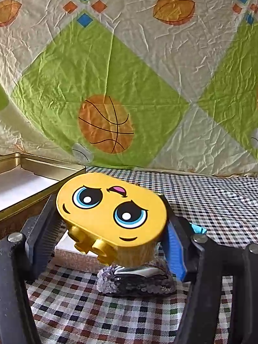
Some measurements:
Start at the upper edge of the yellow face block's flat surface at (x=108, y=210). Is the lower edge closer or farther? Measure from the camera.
Closer.
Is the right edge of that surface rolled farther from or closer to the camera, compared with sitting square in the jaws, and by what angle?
Closer by 5°.
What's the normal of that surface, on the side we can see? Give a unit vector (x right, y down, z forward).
(-0.01, -0.71, -0.70)
